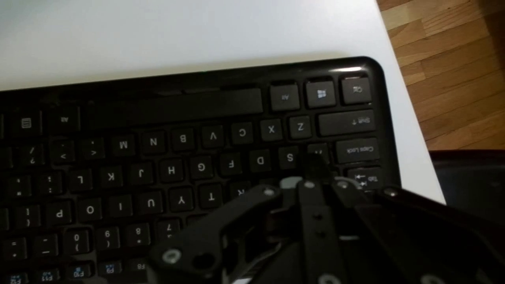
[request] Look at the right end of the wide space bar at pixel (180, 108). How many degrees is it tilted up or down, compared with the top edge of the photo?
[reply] 6° up
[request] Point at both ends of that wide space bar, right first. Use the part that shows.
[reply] (261, 99) and (87, 119)
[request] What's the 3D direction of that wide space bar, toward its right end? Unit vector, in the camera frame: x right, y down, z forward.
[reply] (0.99, -0.11, 0.01)
